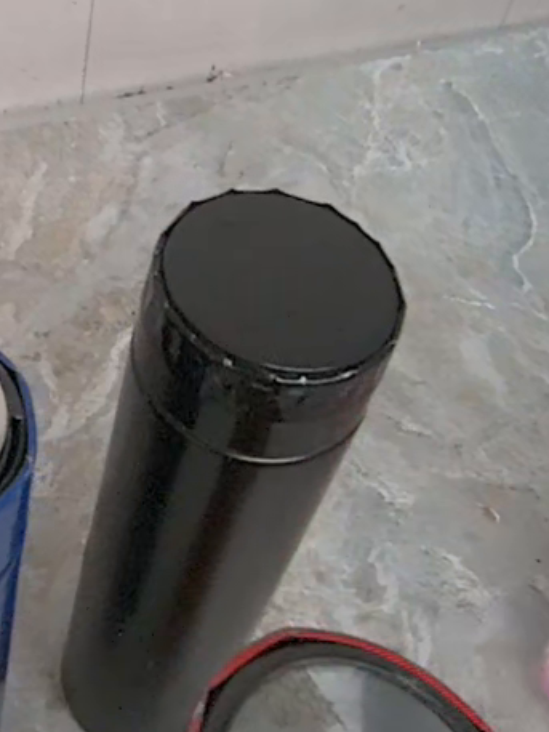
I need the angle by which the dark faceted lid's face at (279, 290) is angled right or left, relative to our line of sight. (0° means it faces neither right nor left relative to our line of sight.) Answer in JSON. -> {"direction": "right", "degrees": 16}
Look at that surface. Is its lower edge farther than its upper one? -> no
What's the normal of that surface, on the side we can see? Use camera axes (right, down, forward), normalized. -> (0.23, -0.55, -0.80)
